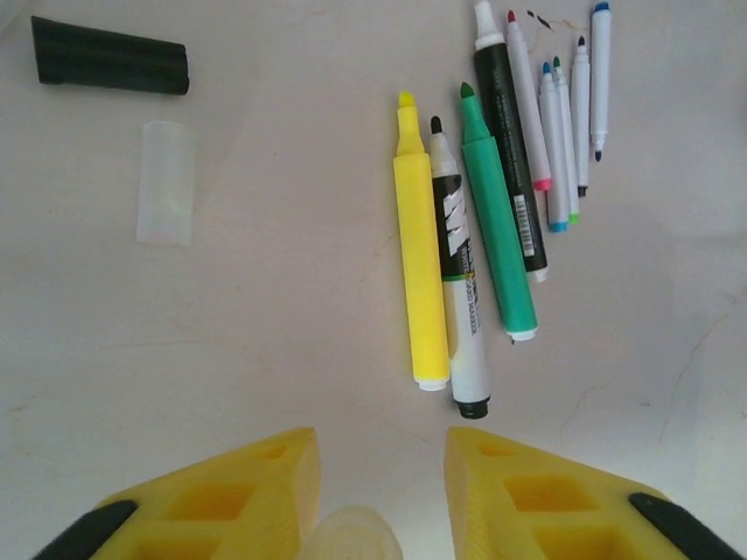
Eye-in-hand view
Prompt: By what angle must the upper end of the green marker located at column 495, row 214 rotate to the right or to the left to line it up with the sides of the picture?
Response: Turn it to the right by 13°.

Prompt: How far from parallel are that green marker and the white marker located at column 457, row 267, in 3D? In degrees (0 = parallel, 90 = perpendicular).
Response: 9°.

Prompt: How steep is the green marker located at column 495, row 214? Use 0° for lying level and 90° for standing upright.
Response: 1°.

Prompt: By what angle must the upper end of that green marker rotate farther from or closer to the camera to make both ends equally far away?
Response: Turn it farther from the camera by 7°.

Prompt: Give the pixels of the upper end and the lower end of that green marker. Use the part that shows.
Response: column 464, row 83 and column 524, row 340

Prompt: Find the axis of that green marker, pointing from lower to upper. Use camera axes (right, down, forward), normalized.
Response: [-0.27, -0.95, -0.18]

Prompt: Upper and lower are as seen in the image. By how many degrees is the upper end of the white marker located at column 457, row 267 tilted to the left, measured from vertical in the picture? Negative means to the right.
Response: 7

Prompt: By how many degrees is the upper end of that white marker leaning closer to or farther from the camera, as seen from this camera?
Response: Closer to the camera by 7°.

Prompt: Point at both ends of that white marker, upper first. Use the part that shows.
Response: column 439, row 115 and column 474, row 418

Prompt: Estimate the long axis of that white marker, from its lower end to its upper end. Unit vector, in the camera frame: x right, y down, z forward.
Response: [-0.14, -0.98, -0.11]

